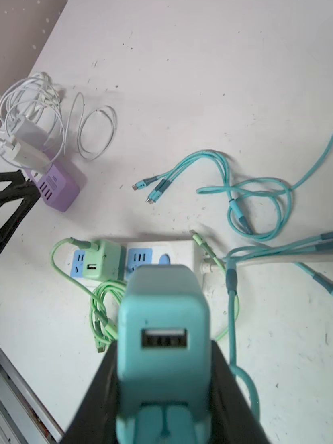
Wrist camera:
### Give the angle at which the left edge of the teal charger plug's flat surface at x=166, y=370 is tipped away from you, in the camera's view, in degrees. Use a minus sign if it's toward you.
-3

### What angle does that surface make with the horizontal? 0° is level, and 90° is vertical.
35 deg

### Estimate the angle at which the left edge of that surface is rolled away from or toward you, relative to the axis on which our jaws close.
1 deg toward

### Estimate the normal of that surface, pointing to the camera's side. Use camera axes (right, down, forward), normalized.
(0.05, 0.02, -1.00)

